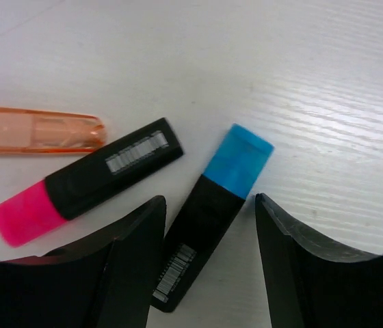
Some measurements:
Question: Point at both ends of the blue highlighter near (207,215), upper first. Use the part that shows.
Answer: (251,132) and (157,308)

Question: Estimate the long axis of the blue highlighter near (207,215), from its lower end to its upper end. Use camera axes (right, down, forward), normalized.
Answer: (0.46, -0.88, -0.08)

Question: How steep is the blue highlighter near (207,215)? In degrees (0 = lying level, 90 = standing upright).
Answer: 3 degrees

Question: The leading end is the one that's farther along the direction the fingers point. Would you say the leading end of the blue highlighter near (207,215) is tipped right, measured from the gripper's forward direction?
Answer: Yes

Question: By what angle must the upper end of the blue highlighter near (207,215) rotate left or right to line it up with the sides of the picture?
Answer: Turn it 28 degrees left

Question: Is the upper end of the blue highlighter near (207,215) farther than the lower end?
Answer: No

